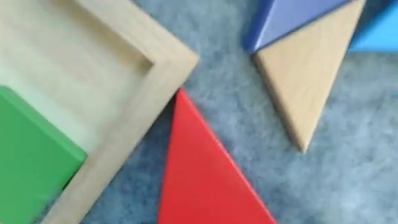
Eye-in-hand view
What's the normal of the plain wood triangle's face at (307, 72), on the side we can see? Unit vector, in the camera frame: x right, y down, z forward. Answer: (0.02, -0.01, -1.00)
